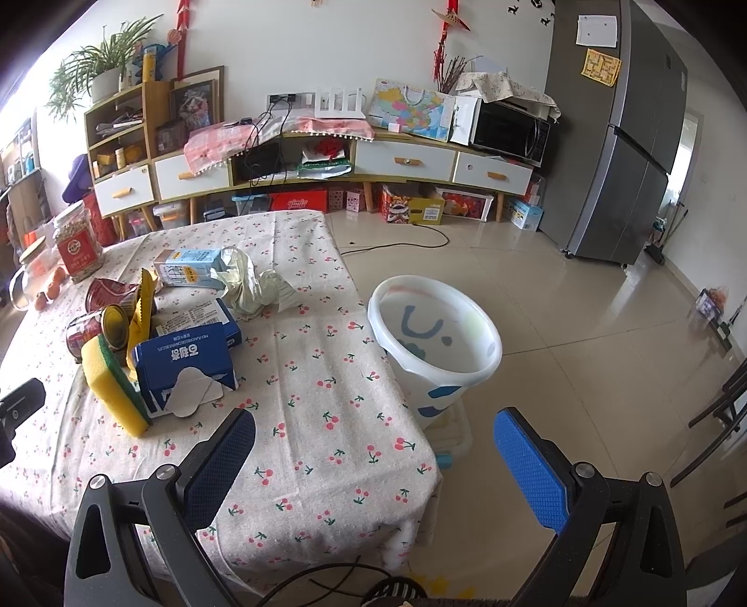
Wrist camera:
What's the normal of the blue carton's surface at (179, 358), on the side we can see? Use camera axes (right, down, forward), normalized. [0.43, -0.31, -0.85]
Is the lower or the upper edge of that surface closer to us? Lower
